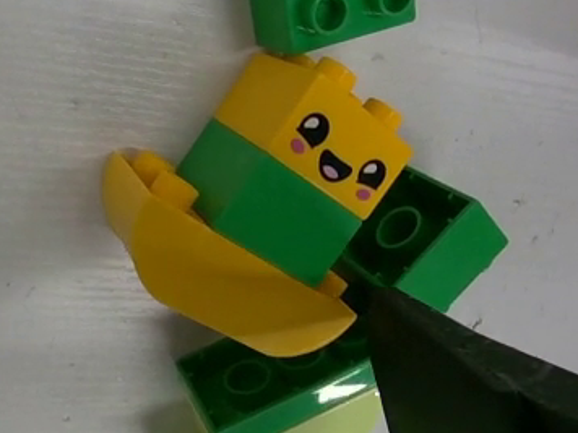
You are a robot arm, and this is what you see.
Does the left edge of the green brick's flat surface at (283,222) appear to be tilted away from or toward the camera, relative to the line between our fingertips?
Toward.
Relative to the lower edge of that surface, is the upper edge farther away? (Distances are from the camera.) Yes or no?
No.
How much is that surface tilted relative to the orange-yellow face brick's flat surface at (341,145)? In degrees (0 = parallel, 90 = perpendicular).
2 degrees.
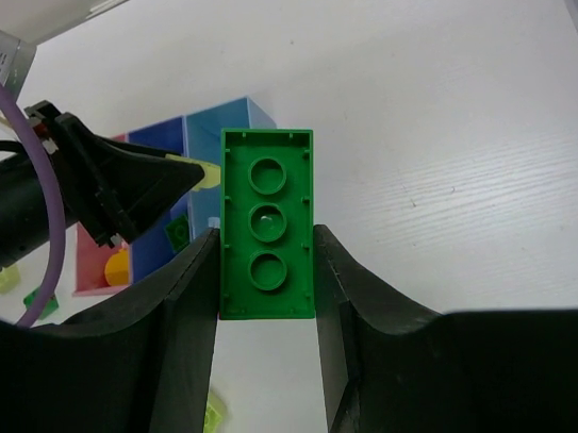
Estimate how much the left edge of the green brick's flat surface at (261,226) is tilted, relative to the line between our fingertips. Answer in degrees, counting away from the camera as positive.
-4
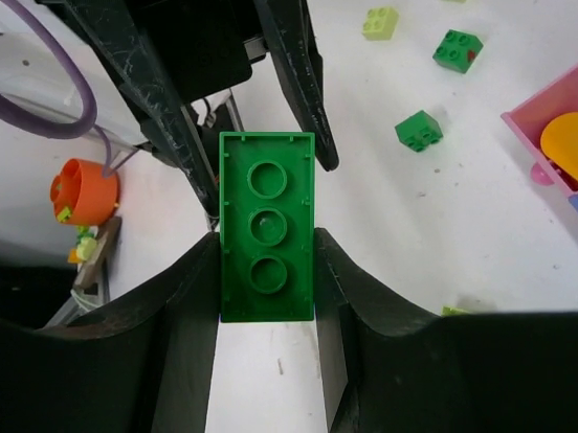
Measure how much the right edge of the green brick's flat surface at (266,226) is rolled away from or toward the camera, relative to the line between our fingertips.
Away by 4 degrees.
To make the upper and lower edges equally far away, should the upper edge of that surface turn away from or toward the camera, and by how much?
Turn it away from the camera by 4 degrees.
